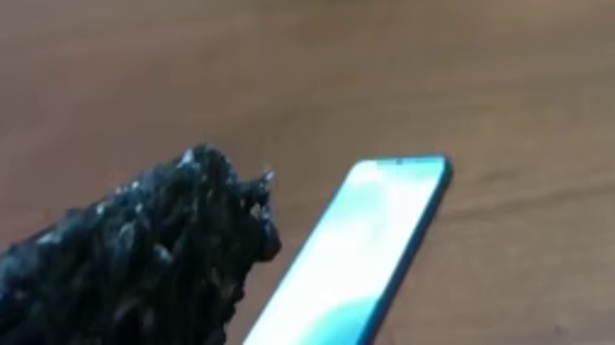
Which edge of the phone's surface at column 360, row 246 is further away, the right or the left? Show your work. Normal (right, down, forward): (-0.44, -0.70, -0.56)
Result: The left edge.
